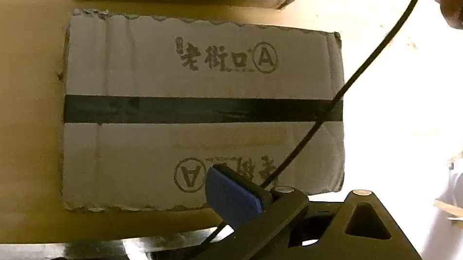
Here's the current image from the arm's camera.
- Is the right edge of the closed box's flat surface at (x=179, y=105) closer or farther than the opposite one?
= Farther.
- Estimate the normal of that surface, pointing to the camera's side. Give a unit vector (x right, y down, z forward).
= x=0.44, y=-0.05, z=-0.90
